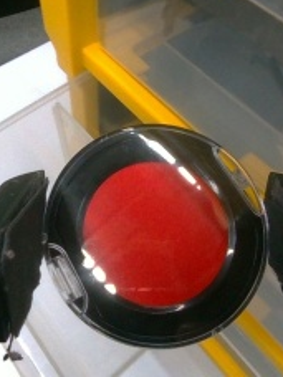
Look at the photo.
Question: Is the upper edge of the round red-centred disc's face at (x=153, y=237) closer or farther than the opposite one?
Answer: Farther

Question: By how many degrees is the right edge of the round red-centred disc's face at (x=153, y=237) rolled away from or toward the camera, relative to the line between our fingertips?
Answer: 3 degrees toward

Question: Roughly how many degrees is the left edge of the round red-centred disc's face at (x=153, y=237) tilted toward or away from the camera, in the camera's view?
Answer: 3 degrees toward

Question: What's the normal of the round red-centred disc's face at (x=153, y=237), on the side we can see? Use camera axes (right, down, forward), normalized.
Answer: x=0.02, y=-0.30, z=-0.95

